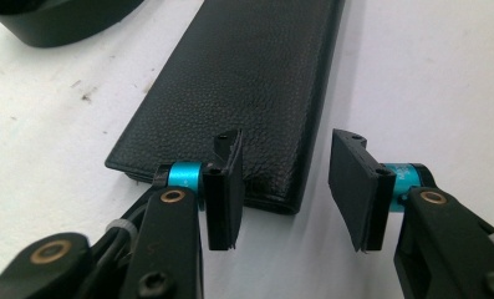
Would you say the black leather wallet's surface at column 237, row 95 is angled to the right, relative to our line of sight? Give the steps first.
Normal (right, down, forward): x=-0.25, y=-0.50, z=-0.83
Result: No.
